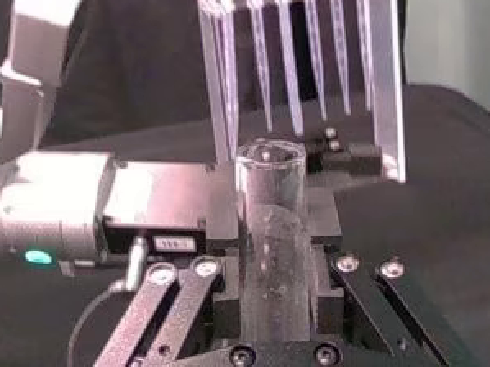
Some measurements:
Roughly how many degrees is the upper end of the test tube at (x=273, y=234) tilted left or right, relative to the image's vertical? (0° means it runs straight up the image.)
0 degrees

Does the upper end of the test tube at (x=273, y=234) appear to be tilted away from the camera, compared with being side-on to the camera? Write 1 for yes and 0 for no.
0

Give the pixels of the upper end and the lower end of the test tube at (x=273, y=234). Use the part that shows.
(x=273, y=138) and (x=273, y=341)

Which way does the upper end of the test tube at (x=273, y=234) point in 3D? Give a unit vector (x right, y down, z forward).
[0.01, -1.00, -0.08]

